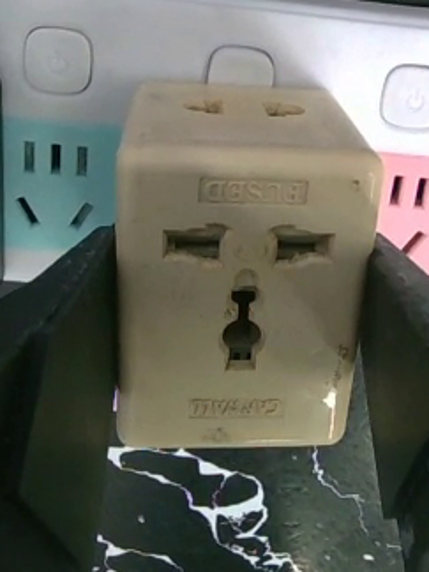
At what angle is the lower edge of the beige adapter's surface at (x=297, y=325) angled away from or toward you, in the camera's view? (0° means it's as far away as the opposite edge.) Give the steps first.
Normal (right, down, forward): x=0.02, y=0.50, z=-0.87
Result: Away from me by 33°
